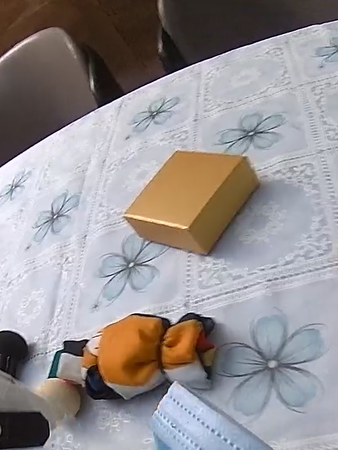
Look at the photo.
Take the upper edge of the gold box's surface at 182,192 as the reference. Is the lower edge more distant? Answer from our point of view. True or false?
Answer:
False.
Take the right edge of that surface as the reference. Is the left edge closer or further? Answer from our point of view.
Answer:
Further.
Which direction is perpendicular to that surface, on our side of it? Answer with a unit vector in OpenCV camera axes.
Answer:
x=-0.49, y=-0.63, z=-0.60
